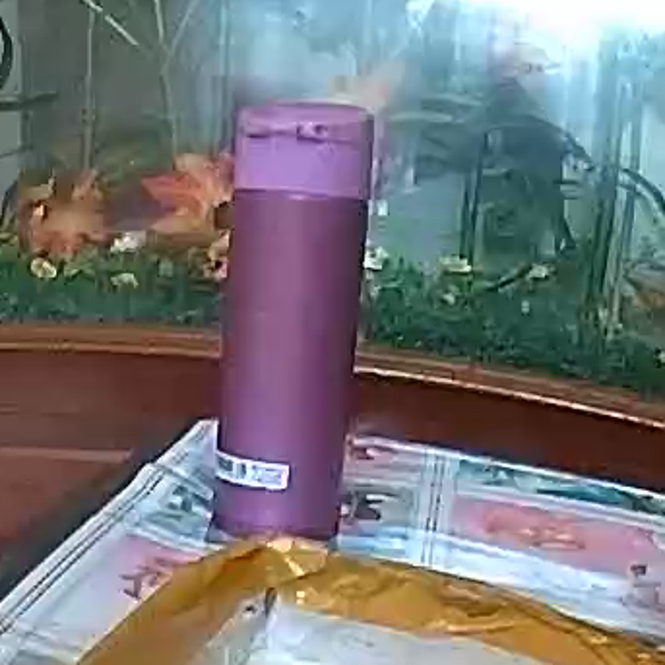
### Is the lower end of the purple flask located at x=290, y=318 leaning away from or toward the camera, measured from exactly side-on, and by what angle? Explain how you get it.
Ends: lower x=273, y=540; upper x=306, y=100
Axis, upper to lower (right, down, forward): [-0.10, 0.99, 0.10]
Result: Away from the camera by 5°.

